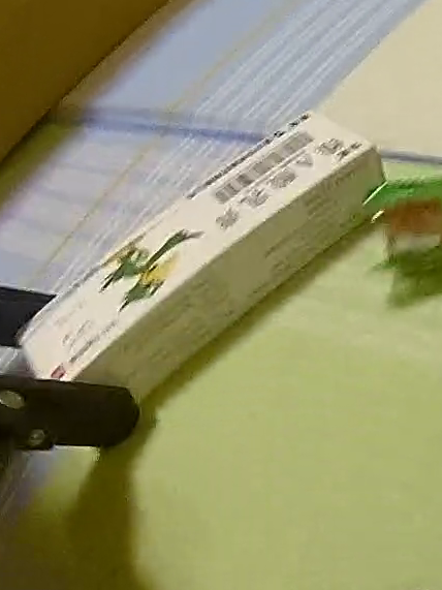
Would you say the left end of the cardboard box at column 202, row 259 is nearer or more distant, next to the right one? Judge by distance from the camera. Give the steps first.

Ends: left column 47, row 392; right column 370, row 140
Axis, right to left (right, down, forward): [-0.79, 0.60, -0.15]
Result: Nearer.

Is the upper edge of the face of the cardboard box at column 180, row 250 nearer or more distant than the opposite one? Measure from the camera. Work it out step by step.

Normal (right, down, forward): [-0.38, -0.65, -0.66]
Result: More distant.

